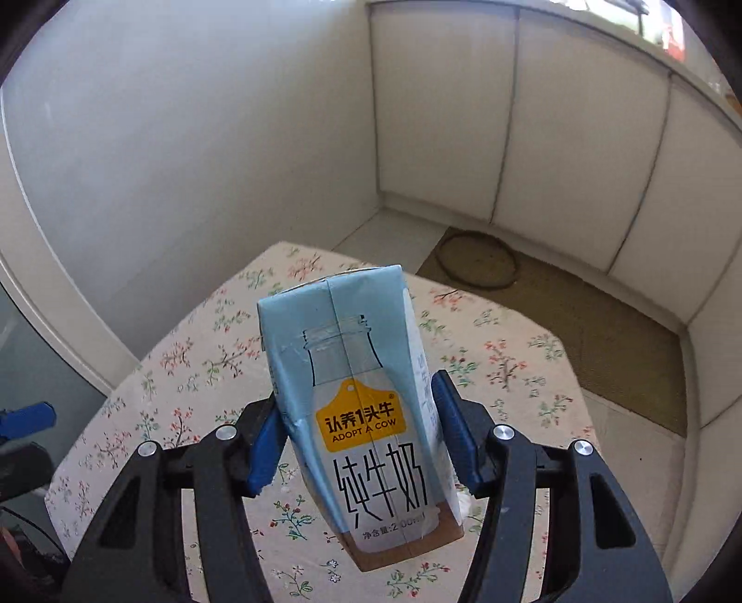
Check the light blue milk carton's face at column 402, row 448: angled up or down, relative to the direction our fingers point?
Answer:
Up.
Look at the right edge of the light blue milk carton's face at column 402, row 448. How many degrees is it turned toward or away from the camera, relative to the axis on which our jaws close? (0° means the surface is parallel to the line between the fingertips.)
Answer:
2° away.
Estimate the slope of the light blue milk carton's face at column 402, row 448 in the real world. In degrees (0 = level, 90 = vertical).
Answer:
35°.
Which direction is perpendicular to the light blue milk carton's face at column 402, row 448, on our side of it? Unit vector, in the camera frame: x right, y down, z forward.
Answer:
[0.06, -0.12, -0.99]
